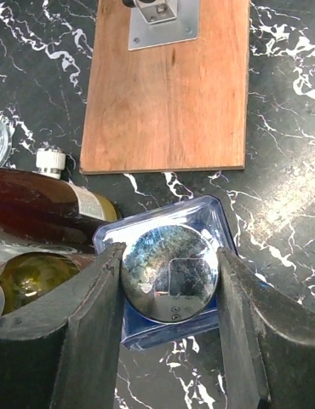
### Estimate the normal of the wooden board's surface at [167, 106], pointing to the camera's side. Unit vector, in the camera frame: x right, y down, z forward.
(-0.38, -0.18, -0.90)

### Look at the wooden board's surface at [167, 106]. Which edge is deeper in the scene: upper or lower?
Upper

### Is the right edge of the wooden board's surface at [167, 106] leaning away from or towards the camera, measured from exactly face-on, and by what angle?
23 deg towards

